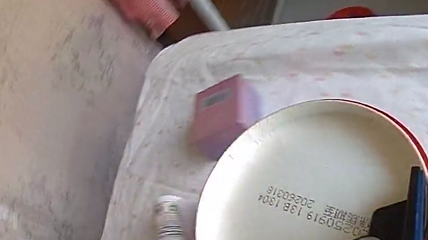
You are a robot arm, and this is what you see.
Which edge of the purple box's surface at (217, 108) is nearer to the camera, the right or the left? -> Right.
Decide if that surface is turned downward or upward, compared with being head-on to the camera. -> Up.
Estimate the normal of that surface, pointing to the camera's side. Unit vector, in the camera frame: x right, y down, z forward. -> x=-0.61, y=-0.47, z=-0.64
